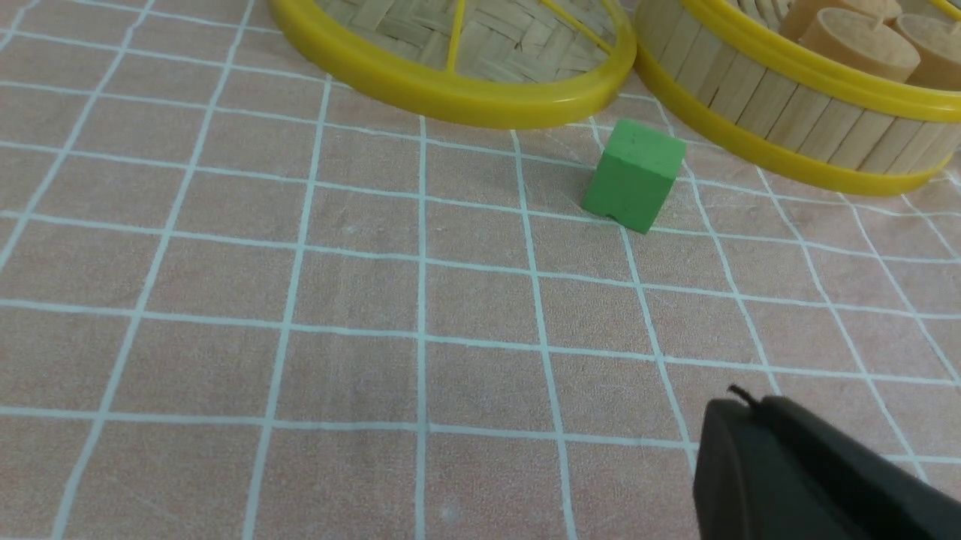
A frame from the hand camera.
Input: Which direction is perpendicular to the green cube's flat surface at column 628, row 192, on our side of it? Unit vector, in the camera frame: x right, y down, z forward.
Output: [-0.35, 0.61, -0.71]
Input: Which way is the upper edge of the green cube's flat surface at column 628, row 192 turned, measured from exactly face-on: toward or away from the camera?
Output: toward
